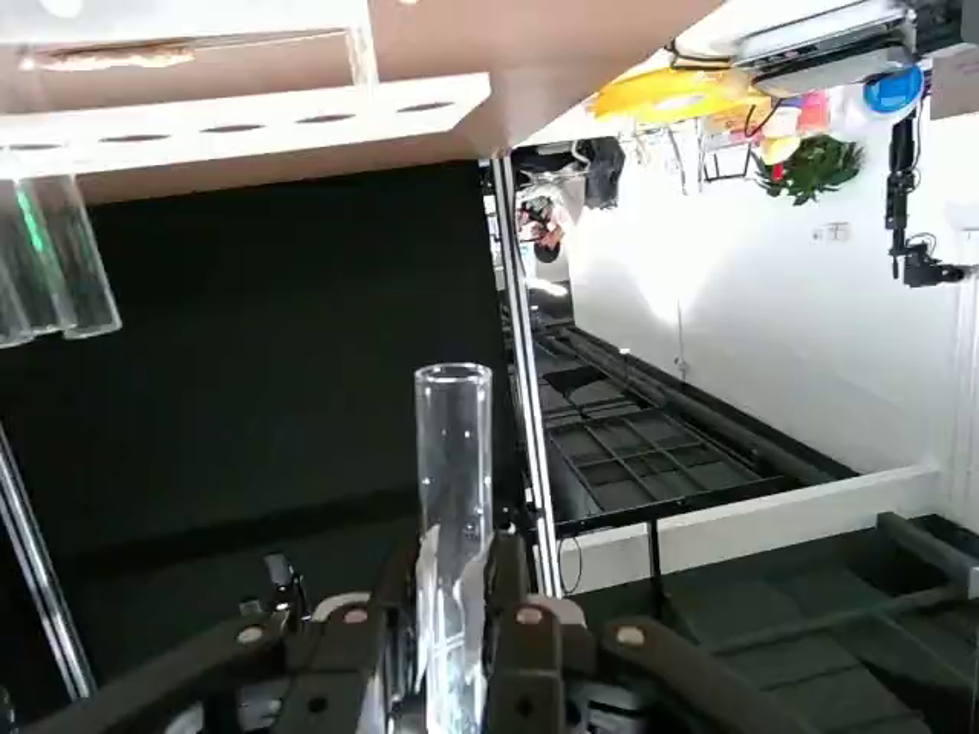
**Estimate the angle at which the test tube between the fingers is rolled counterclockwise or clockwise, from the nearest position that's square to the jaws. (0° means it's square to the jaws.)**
clockwise by 2°

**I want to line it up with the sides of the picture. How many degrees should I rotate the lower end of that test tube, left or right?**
turn it right by 1°

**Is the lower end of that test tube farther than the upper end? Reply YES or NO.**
YES

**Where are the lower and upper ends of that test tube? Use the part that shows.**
(449, 733) and (456, 364)

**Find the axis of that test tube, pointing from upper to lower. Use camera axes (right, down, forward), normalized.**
[-0.02, 1.00, 0.09]

